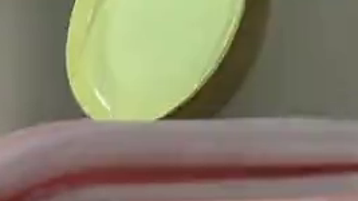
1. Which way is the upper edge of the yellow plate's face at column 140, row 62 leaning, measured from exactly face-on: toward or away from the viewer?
Away.
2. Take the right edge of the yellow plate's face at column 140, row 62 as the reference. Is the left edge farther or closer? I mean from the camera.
Farther.
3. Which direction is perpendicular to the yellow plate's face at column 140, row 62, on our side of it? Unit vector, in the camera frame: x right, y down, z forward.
x=-0.53, y=-0.23, z=-0.81
